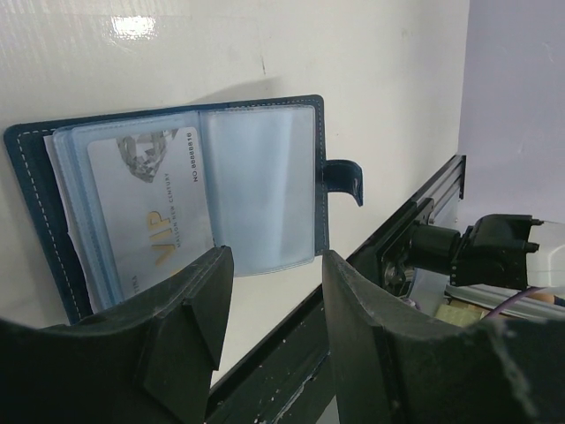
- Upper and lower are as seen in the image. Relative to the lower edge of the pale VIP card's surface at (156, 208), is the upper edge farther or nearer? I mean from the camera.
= nearer
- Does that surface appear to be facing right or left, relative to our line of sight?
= right
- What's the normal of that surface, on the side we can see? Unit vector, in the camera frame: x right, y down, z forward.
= x=0.78, y=0.19, z=-0.60
